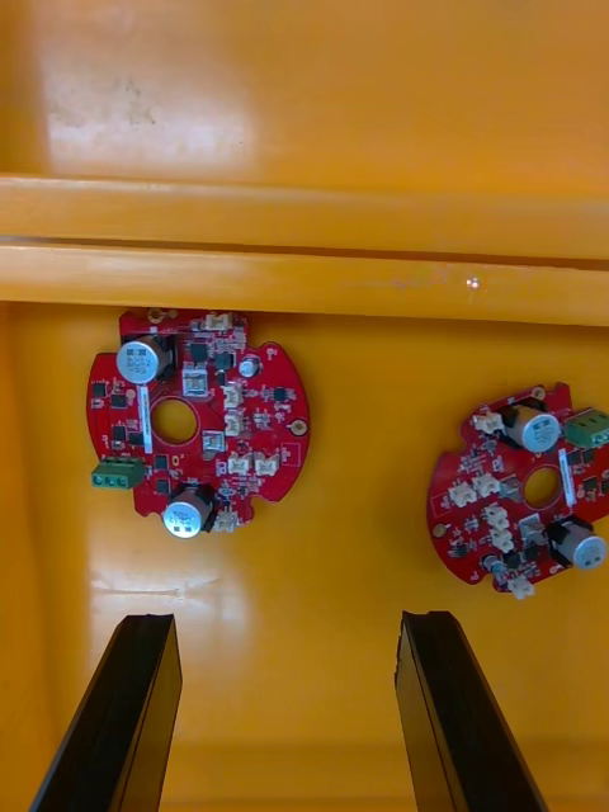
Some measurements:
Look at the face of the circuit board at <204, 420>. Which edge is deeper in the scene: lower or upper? lower
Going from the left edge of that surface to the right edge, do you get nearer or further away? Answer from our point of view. nearer
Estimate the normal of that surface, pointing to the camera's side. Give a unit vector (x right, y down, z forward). x=-0.08, y=0.29, z=-0.95
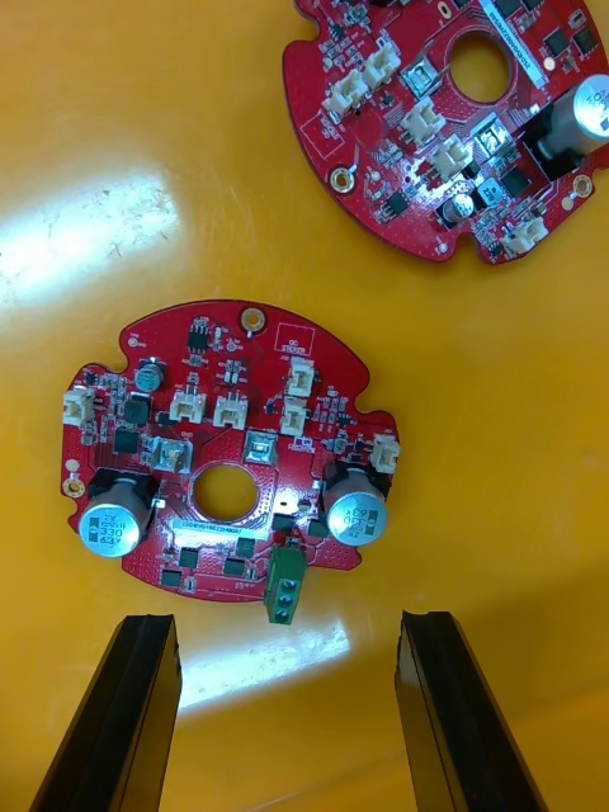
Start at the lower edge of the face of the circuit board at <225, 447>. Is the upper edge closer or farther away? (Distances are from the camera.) closer
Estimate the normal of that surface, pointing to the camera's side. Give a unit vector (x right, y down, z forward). x=0.08, y=0.31, z=-0.95
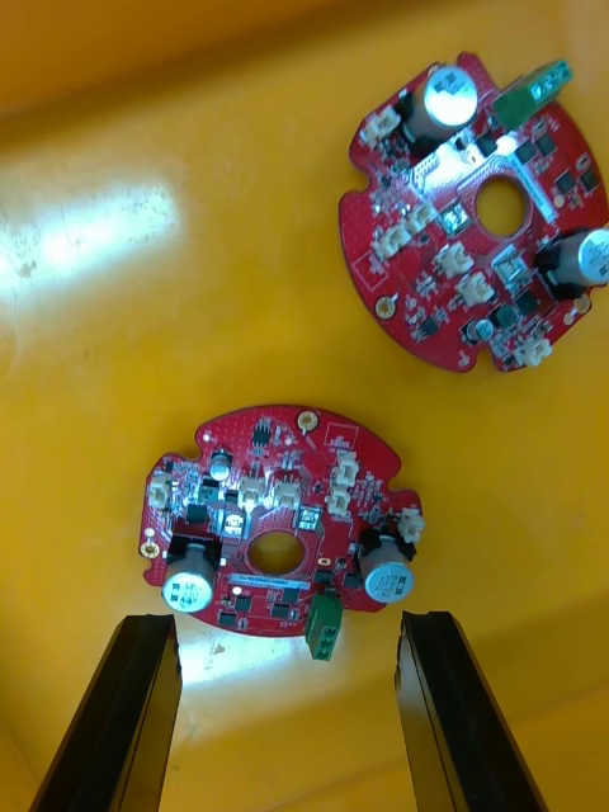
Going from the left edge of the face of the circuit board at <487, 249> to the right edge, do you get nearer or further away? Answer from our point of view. further away
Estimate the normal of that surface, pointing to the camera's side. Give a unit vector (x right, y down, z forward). x=0.24, y=0.11, z=-0.97
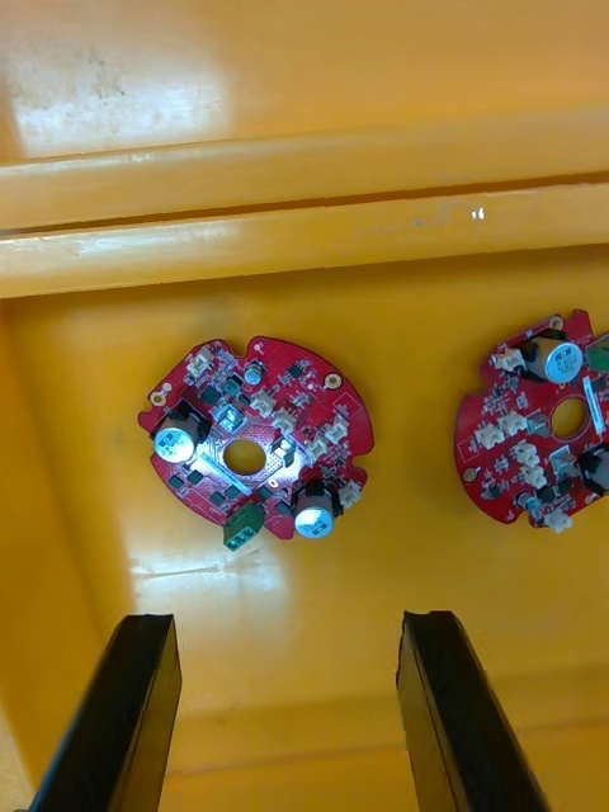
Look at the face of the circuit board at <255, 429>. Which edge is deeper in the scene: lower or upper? lower
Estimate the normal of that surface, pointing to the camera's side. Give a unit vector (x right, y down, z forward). x=-0.01, y=0.42, z=-0.91
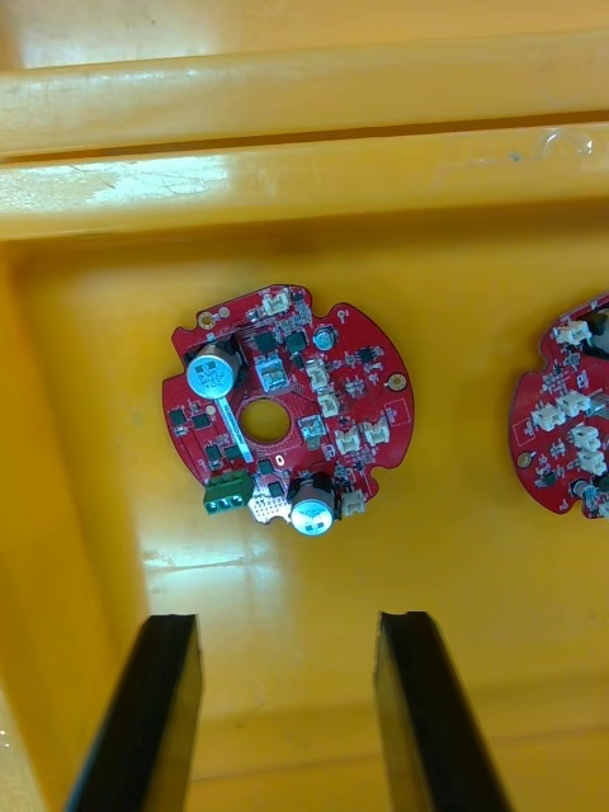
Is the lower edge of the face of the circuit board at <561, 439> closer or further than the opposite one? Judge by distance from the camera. further
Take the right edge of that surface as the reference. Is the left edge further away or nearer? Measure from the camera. nearer
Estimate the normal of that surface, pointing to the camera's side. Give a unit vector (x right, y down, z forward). x=0.21, y=0.29, z=-0.93
